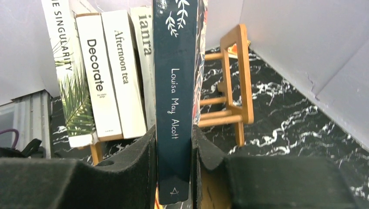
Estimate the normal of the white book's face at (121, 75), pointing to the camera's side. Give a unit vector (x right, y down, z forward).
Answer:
(0.14, 0.11, -0.98)
